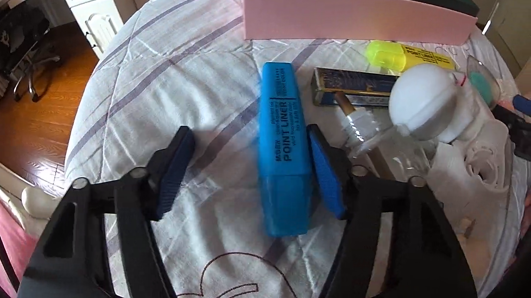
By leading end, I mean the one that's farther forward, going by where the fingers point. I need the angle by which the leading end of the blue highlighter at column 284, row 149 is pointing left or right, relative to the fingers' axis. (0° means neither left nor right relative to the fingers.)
0 deg
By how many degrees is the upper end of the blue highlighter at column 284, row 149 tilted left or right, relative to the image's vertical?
Left by 5 deg
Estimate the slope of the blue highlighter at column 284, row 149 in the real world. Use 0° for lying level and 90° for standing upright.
1 deg
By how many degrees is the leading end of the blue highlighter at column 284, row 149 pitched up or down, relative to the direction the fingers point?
Up by 33 deg
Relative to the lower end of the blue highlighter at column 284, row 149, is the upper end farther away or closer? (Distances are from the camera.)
Farther away
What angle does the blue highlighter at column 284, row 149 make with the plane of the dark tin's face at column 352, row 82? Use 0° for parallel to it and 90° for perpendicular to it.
2 deg
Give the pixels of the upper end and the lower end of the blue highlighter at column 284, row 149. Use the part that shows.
column 274, row 61 and column 289, row 236
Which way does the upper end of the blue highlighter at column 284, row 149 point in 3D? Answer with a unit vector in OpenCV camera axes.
(-0.04, -0.92, 0.38)
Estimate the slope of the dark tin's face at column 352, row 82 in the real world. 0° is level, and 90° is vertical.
1 deg
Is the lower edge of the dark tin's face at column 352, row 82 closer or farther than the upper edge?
Closer
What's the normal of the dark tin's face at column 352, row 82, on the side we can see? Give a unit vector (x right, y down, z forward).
(0.07, -0.35, -0.93)
